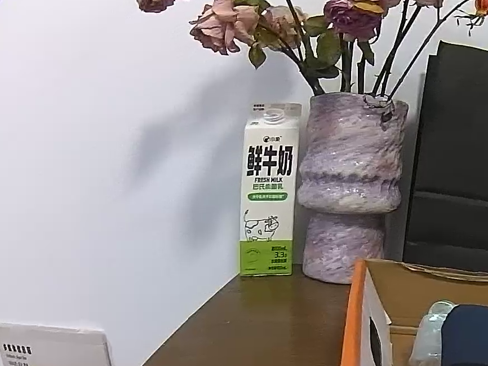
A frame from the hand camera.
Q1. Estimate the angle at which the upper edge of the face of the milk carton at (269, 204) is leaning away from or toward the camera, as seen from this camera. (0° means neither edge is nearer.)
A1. toward by 6 deg

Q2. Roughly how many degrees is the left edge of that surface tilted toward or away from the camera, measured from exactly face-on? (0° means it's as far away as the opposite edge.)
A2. away by 3 deg

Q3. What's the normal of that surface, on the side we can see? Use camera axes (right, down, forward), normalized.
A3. x=-0.11, y=0.06, z=-0.99

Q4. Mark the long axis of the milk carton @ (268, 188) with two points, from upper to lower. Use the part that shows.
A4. (277, 103) and (264, 274)

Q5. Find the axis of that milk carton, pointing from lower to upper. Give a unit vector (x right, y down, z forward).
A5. x=0.03, y=-1.00, z=-0.06

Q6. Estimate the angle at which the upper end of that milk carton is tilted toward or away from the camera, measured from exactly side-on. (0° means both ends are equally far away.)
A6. toward by 4 deg

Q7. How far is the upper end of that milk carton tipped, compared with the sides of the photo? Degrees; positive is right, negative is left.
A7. 4

